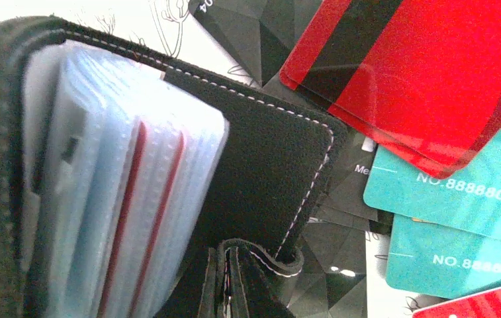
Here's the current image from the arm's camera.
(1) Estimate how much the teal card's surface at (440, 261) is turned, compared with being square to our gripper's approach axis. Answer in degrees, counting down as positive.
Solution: -13
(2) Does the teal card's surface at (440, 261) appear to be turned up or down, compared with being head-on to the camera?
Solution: down
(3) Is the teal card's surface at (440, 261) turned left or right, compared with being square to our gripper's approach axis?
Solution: left
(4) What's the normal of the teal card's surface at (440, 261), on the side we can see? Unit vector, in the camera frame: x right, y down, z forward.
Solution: [-0.20, 0.21, -0.96]
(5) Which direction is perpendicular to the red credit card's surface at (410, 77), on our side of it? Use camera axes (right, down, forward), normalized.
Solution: [-0.21, 0.20, -0.96]
